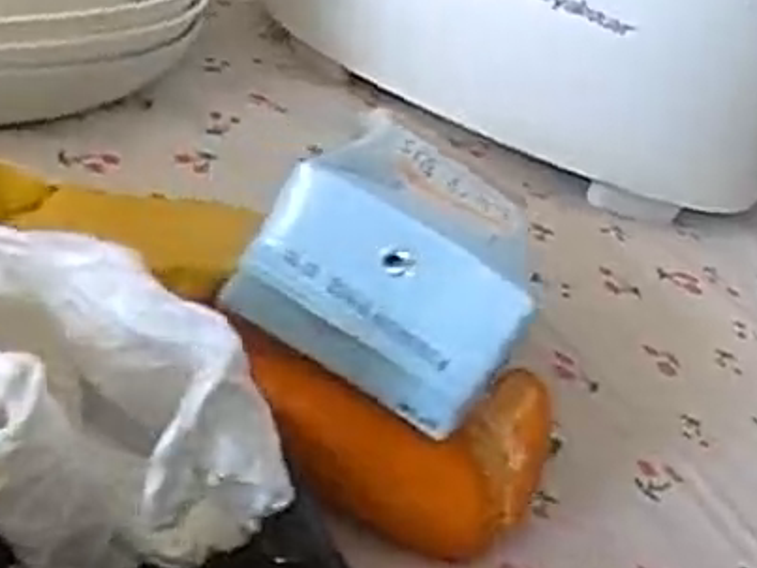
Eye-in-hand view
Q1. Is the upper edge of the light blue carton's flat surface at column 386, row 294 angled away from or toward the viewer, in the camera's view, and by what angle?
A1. Toward by 8 degrees

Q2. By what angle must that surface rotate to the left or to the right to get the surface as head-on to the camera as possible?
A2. Turn it right by 2 degrees

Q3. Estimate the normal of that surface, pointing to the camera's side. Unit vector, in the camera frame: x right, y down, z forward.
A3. [-0.04, 0.12, -0.99]

